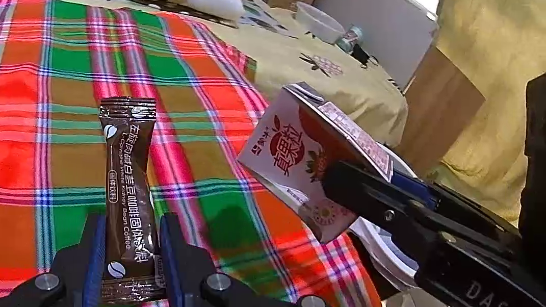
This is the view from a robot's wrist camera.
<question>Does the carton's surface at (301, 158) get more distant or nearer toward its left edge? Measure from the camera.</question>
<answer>more distant</answer>
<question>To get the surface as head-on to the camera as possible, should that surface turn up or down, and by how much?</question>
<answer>turn it 16 degrees up</answer>
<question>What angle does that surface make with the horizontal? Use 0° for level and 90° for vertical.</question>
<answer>81 degrees</answer>
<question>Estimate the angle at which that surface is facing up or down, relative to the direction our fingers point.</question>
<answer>3 degrees down</answer>
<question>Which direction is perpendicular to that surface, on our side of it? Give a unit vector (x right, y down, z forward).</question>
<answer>x=-0.34, y=0.25, z=-0.91</answer>
